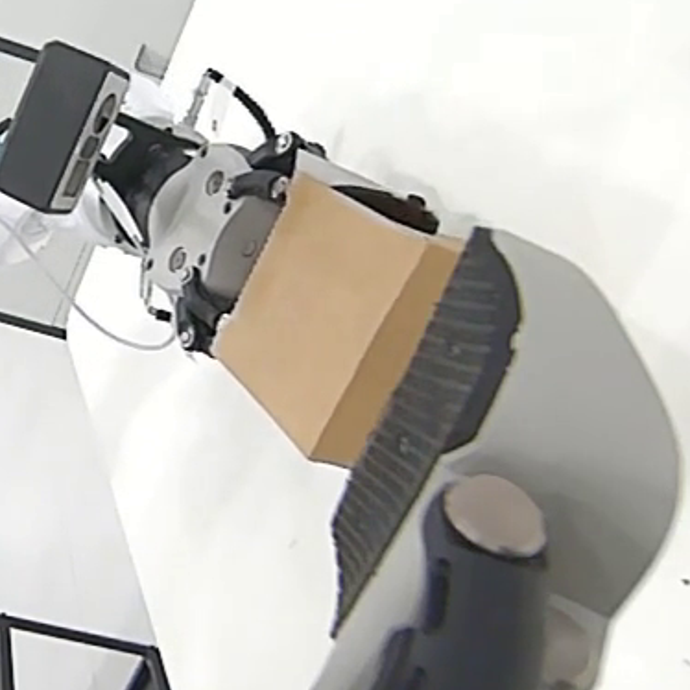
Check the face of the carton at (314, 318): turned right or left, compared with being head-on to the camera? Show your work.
Normal (right, down, forward): (-0.74, -0.25, -0.62)
Result: Left.
